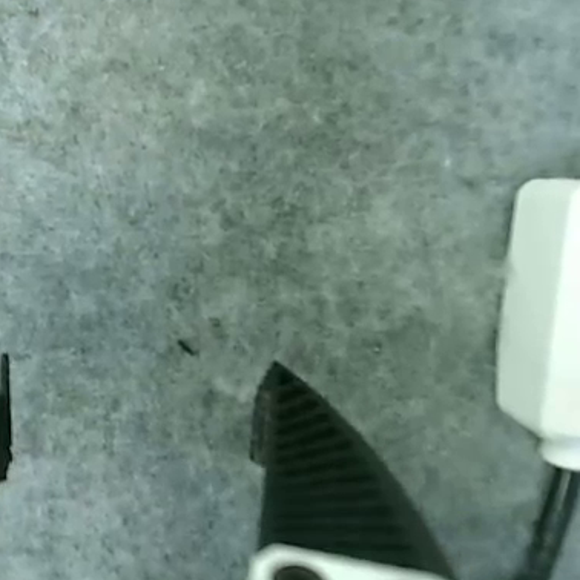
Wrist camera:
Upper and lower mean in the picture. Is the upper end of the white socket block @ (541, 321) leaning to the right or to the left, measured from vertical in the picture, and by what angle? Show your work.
Ends: upper (539, 180); lower (542, 465)
Result: Left by 1°

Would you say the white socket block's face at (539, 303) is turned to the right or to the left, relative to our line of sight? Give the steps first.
Normal (right, down, forward): x=-0.94, y=-0.11, z=-0.33
Result: Left

